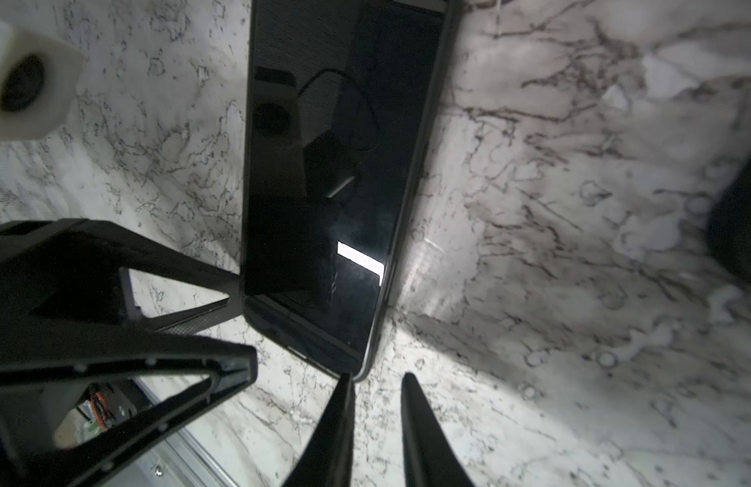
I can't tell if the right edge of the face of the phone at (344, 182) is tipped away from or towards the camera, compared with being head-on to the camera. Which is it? Towards
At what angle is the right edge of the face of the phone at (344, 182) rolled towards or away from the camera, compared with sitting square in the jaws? Towards by 25 deg
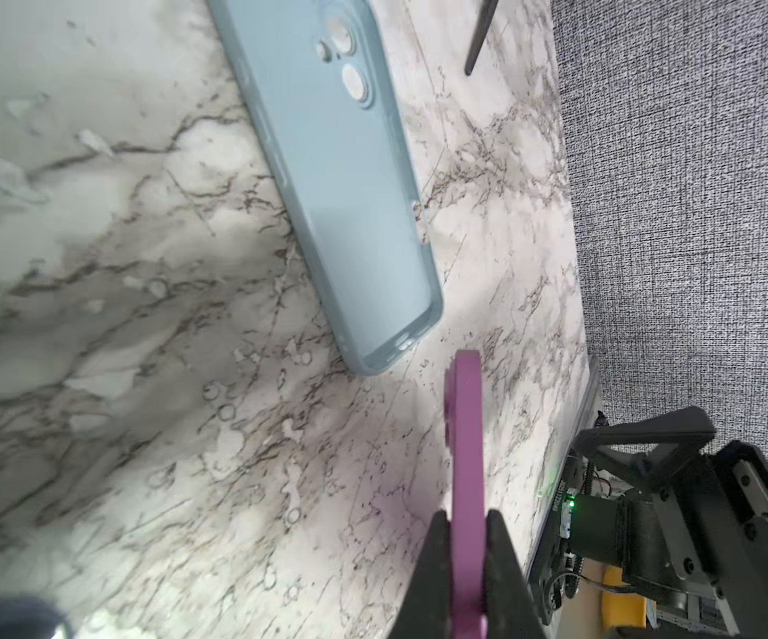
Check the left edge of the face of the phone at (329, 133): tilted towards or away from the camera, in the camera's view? Towards
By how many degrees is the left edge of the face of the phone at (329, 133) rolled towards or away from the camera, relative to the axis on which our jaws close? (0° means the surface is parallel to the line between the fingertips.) Towards by 56 deg
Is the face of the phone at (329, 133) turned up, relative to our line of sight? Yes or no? Yes
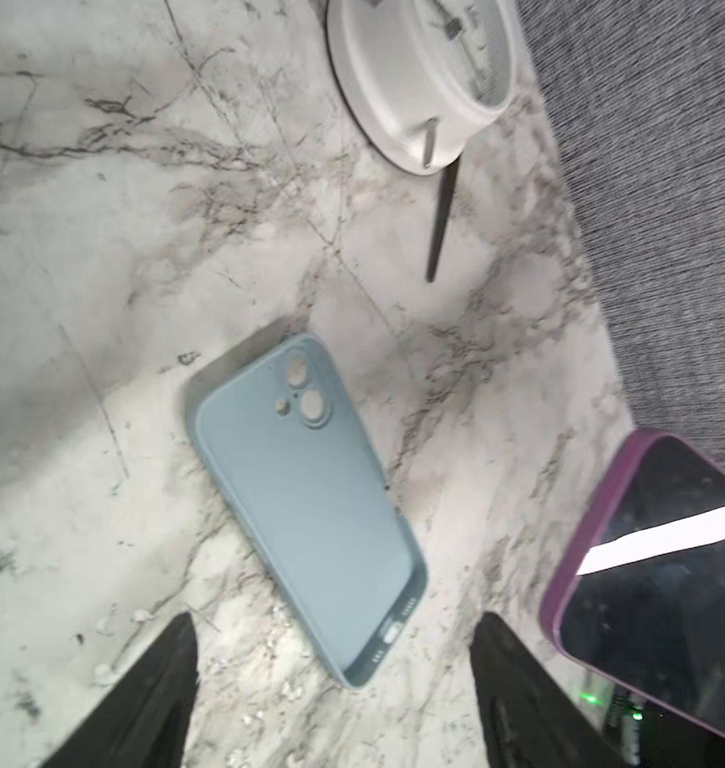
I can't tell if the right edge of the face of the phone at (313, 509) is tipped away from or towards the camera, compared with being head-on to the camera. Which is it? Away
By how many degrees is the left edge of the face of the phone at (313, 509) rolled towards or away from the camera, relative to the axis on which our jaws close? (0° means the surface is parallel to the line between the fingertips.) Towards by 39 deg
